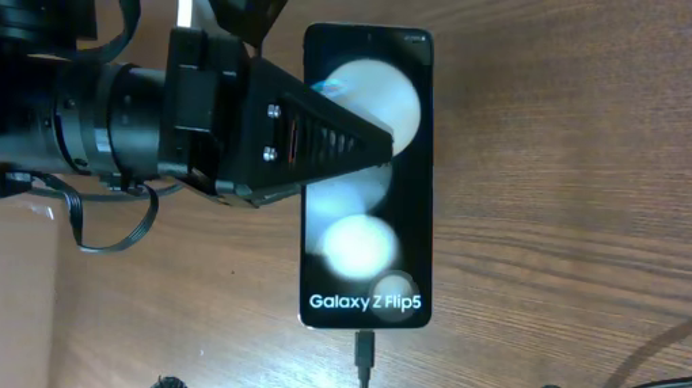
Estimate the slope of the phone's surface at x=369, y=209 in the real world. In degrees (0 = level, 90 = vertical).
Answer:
41 degrees
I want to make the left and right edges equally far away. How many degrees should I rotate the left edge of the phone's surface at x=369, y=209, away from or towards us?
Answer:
Turn it away from us by 4 degrees
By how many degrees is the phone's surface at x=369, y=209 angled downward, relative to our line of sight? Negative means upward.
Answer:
-7
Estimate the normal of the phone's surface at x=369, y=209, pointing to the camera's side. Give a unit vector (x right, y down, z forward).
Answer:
x=0.01, y=-0.15, z=-0.99
